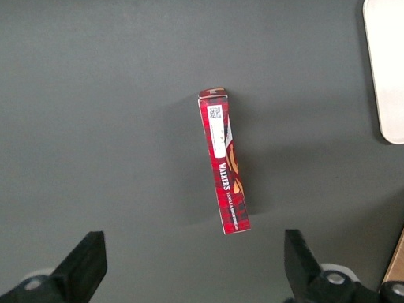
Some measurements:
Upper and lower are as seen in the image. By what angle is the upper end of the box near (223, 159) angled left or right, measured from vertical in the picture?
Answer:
Left by 11 degrees
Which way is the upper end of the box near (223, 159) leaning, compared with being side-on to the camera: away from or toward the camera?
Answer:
Toward the camera
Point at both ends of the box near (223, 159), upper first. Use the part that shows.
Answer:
(209, 89) and (237, 232)
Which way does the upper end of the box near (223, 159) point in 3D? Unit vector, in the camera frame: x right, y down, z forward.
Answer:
x=-0.20, y=-0.94, z=-0.26
